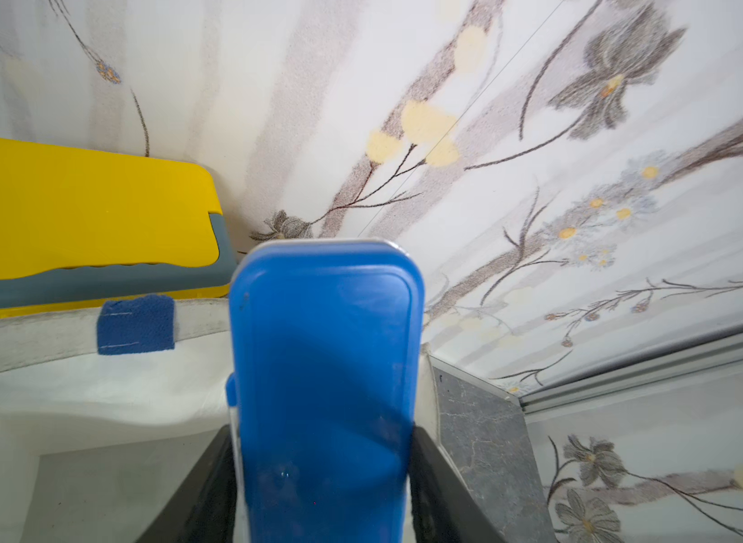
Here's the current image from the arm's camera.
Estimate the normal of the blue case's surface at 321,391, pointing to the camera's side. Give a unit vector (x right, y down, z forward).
[0.23, 0.23, -0.95]
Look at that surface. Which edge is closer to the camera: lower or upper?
upper
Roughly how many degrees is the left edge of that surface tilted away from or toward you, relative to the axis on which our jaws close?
toward by 4 degrees
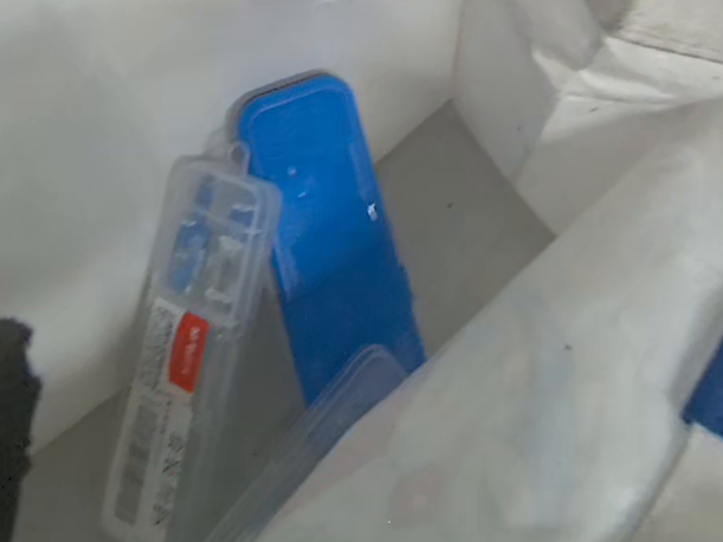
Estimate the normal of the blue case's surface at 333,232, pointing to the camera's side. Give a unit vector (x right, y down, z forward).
[0.37, -0.02, -0.93]
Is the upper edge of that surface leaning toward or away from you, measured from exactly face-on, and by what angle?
away by 3 degrees
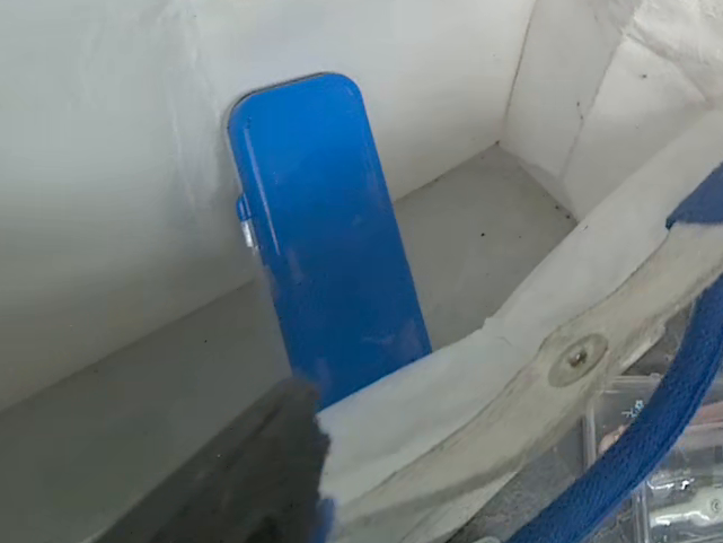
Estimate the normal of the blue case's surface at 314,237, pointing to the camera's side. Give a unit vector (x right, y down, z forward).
[0.25, -0.13, -0.96]
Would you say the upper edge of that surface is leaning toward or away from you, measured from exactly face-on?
away
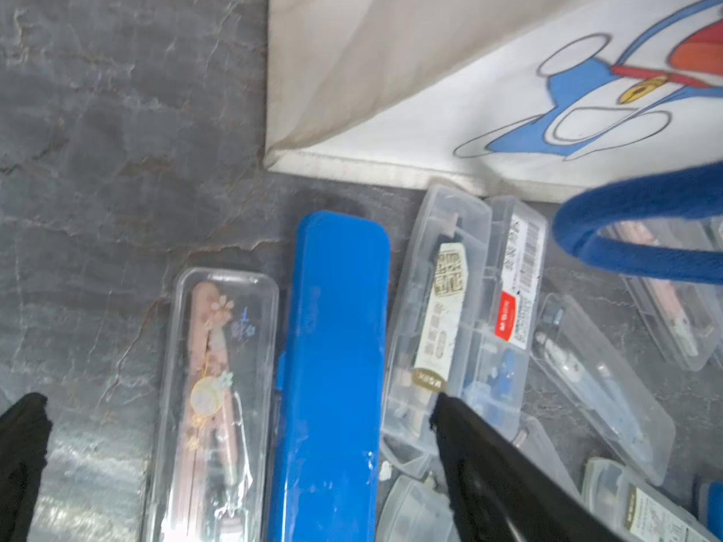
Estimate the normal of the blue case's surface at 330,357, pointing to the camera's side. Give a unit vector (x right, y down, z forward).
[0.59, 0.04, -0.81]
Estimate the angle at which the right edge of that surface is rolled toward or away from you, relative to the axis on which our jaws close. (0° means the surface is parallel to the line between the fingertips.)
away by 19 degrees
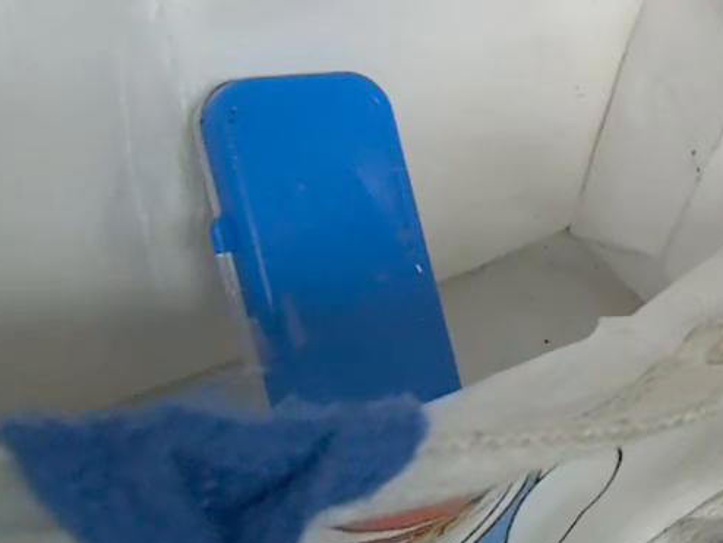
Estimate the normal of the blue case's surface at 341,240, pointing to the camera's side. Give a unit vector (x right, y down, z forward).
[0.27, -0.24, -0.93]
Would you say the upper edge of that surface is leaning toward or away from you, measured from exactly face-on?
away
